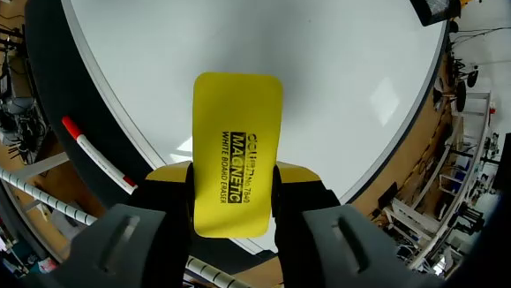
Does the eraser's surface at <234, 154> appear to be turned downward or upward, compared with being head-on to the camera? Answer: downward
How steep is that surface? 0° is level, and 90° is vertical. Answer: 3 deg
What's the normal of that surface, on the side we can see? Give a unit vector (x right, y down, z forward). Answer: [0.15, 0.24, -0.96]
